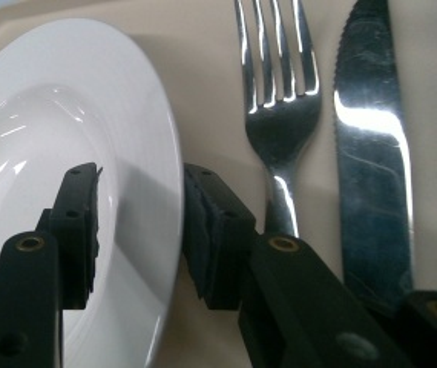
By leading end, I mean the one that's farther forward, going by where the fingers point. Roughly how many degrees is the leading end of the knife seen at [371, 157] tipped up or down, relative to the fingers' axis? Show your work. Ends: upper [360, 0]; lower [383, 312]
Axis, lower to upper (right, down, forward): x=0.05, y=-0.96, z=0.28
Fingers: x=-0.30, y=-0.31, z=0.90
Result: Up by 57 degrees
